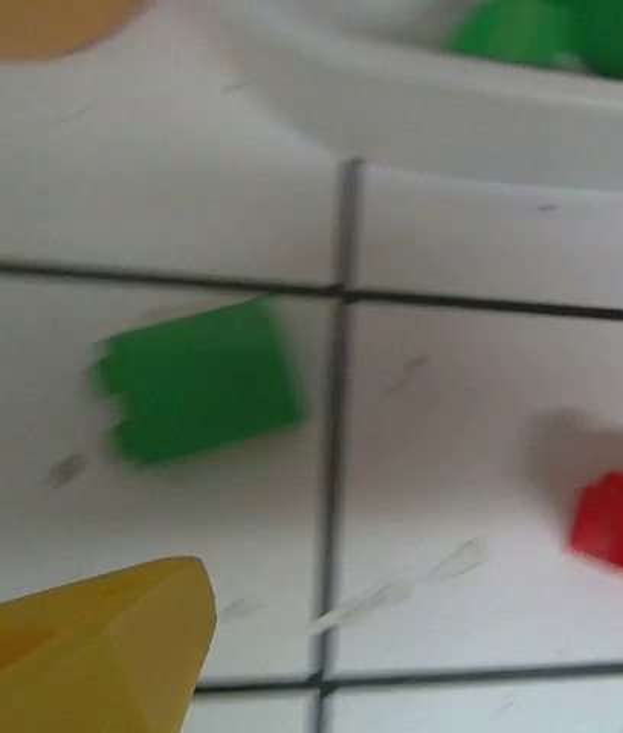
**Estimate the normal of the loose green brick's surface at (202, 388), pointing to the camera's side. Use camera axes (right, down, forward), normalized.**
(-0.08, -0.15, -0.99)

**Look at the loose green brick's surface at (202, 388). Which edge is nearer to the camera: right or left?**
the right edge

